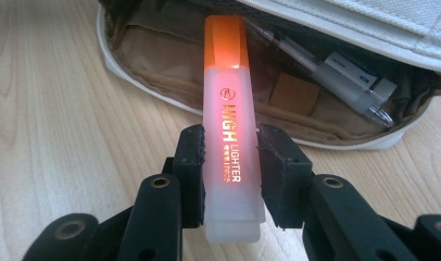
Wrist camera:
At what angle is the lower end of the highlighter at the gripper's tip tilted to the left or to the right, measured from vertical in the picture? Right by 3°
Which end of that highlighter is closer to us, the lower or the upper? Lower
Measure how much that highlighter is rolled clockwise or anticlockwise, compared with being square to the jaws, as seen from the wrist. Anticlockwise by 1°
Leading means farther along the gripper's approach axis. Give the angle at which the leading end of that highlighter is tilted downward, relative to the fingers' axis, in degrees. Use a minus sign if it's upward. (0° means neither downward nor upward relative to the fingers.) -46
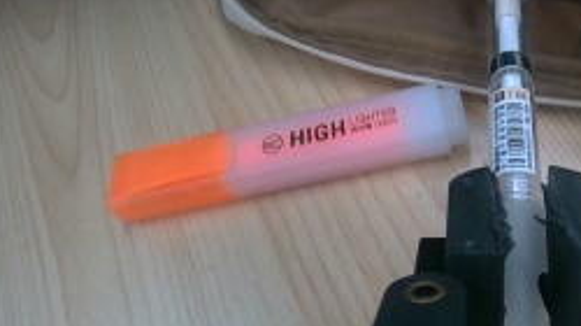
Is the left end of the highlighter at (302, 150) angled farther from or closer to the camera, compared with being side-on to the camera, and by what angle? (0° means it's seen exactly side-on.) Farther by 19°
